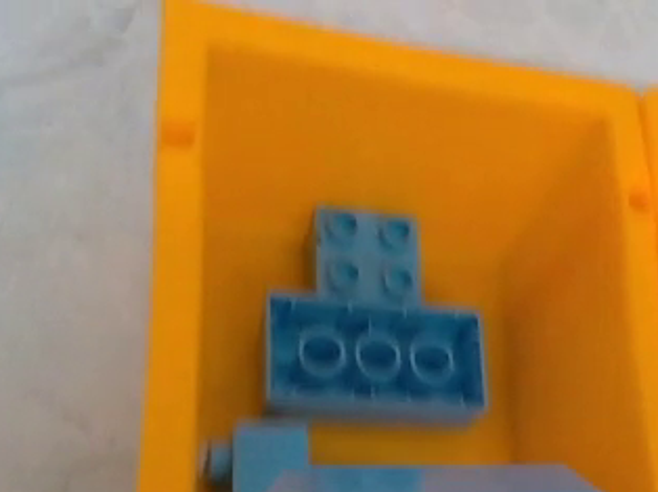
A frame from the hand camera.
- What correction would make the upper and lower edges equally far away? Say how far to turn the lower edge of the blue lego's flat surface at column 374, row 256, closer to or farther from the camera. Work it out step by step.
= Normal (right, down, forward): x=0.19, y=-0.52, z=-0.83
Result: turn it 32 degrees farther from the camera
